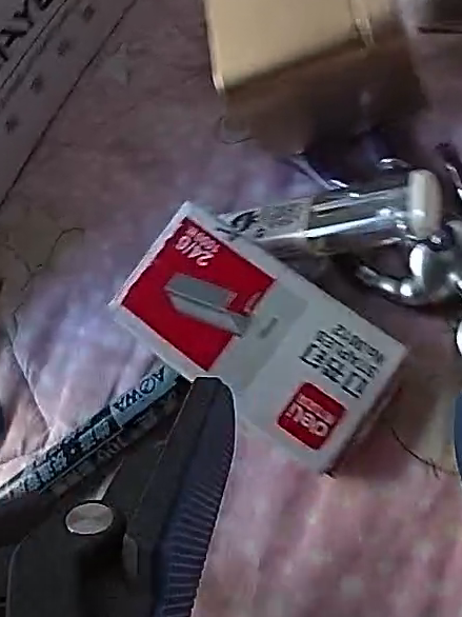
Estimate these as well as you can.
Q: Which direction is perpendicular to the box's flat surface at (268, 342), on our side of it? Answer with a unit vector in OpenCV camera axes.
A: x=-0.14, y=-0.13, z=-0.98
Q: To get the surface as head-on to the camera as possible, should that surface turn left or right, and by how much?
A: turn it right by 5 deg
